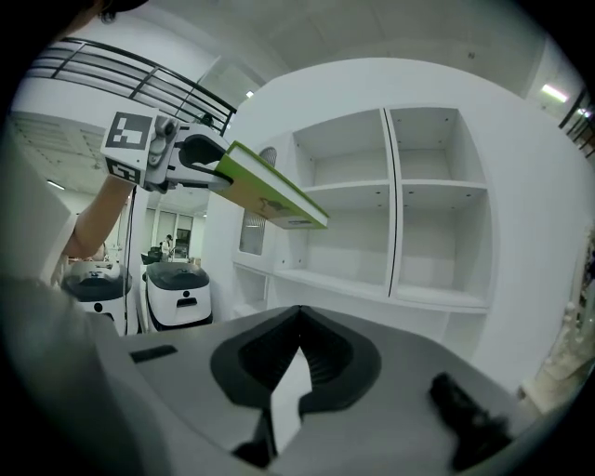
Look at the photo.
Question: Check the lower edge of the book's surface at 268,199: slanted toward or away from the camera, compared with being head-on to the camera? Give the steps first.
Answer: Normal (right, down, forward): [-0.21, 0.94, -0.26]
Result: away from the camera

